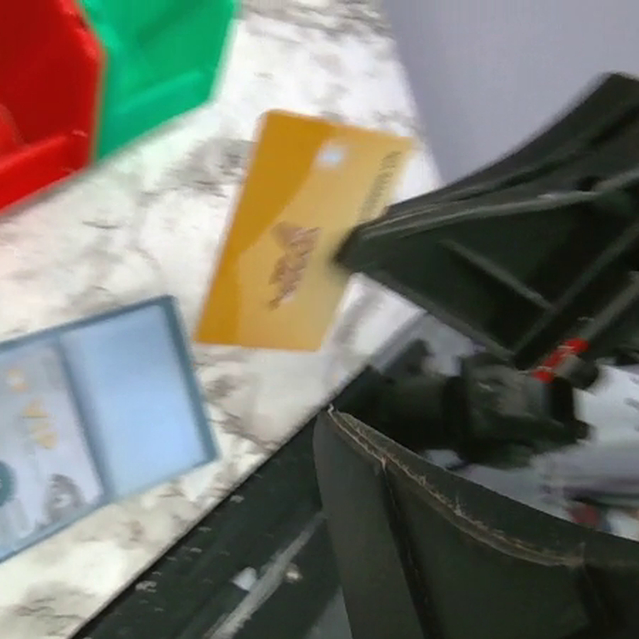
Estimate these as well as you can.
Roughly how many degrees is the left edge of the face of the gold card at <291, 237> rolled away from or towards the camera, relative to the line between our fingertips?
12 degrees towards

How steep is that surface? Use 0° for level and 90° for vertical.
49 degrees

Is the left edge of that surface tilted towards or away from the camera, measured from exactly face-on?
towards

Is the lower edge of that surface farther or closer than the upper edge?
farther

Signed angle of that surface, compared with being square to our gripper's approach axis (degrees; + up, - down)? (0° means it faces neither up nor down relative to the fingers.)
14

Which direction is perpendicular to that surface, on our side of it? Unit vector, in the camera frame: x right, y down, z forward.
(0.40, 0.54, -0.74)

